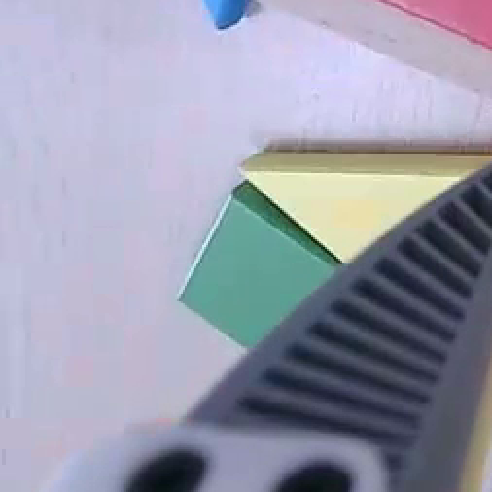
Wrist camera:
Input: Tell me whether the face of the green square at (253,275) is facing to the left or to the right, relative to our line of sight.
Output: Left
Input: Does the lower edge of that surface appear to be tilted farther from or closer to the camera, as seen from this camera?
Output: Farther
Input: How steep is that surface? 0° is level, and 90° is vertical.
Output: 1°
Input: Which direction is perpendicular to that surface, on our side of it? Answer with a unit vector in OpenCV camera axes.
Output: x=-0.54, y=0.47, z=-0.70
